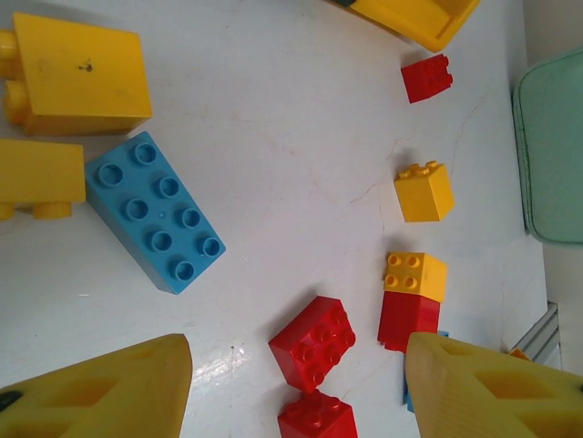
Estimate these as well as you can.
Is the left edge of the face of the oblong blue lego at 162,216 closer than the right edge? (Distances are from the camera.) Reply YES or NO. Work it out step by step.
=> Normal (right, down, forward): (0.66, -0.03, -0.75)
Result: YES
